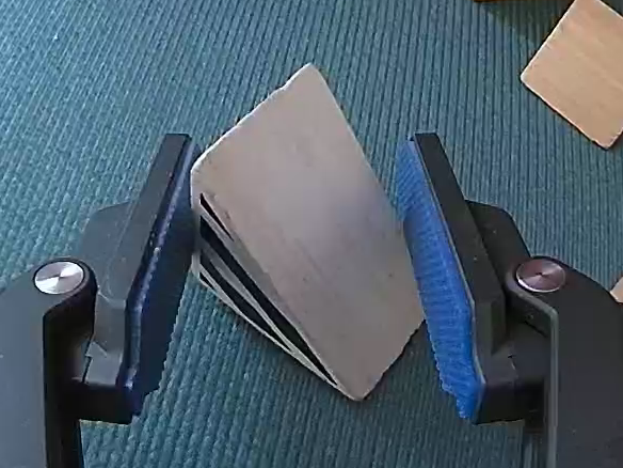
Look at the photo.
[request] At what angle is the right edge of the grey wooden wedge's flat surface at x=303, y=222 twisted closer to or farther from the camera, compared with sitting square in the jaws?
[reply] farther by 39°
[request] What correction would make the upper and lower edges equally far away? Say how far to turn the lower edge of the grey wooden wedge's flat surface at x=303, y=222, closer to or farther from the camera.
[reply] turn it closer to the camera by 14°
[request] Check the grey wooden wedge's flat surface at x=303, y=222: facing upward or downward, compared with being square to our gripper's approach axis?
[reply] up
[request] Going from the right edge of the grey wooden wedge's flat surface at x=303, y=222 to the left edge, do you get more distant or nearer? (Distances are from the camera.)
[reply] nearer
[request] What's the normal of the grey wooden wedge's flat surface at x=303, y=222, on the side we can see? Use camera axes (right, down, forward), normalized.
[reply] [0.64, 0.19, -0.74]
